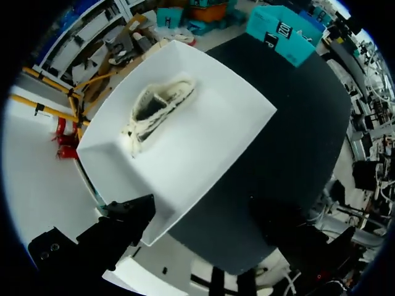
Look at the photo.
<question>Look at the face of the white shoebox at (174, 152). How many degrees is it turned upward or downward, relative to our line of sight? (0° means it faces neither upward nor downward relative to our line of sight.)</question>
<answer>upward by 3°</answer>
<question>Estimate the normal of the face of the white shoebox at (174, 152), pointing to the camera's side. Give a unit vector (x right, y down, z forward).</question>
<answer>x=0.00, y=-0.08, z=-1.00</answer>
